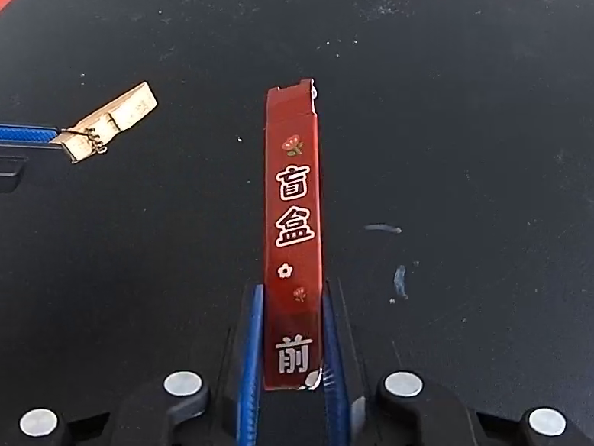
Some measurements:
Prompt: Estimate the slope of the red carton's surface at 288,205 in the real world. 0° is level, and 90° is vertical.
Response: 17°

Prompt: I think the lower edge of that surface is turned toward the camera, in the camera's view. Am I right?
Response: yes

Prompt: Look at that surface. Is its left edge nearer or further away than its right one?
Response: further away

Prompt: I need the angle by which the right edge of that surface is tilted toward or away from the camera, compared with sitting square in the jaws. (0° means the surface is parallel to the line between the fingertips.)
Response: toward by 22°

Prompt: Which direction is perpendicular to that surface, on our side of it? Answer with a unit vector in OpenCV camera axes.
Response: [-0.36, -0.41, -0.84]

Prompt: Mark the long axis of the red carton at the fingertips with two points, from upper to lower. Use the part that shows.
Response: 291,78 and 290,391

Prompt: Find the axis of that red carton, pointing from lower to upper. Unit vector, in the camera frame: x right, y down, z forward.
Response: [-0.01, -0.91, 0.43]

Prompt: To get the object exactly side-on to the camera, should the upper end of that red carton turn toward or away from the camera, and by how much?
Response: turn it toward the camera by 27°

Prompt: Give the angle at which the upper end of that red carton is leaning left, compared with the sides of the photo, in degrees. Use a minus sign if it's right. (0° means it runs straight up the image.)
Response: 0

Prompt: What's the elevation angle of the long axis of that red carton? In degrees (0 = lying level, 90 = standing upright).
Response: 4°

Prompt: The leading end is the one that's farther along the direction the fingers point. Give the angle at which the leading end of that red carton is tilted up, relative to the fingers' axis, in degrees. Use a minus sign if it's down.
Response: 45

